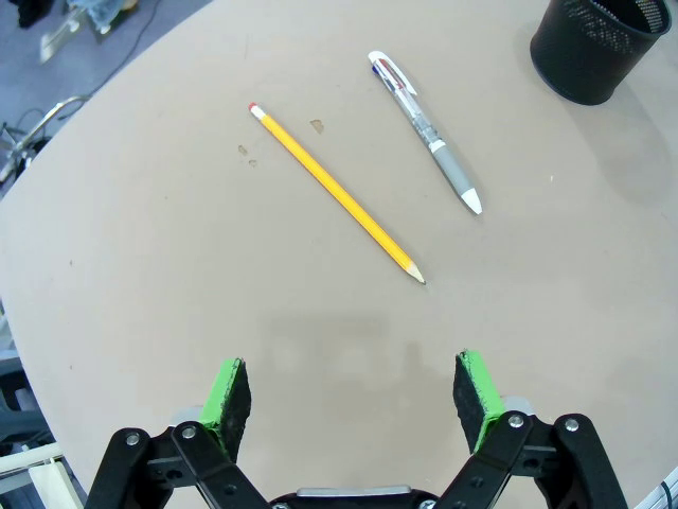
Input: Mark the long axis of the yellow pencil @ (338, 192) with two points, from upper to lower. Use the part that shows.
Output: (250, 104) and (425, 282)
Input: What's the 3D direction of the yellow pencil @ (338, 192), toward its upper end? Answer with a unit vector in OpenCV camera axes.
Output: x=-0.66, y=-0.72, z=0.21
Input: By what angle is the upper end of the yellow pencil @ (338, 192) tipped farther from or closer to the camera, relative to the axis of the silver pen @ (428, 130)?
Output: 1 degree closer to the camera
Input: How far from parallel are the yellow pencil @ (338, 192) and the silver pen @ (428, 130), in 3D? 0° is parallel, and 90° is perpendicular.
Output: 16 degrees
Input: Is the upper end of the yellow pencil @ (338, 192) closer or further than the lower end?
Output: further
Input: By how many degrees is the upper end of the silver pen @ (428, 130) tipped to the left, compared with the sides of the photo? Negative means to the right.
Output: 33
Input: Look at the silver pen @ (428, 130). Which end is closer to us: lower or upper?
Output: the lower end
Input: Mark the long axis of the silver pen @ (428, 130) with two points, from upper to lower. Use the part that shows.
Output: (373, 50) and (477, 214)
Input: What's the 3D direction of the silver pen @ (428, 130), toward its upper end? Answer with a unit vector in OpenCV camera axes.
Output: x=-0.43, y=-0.88, z=0.20
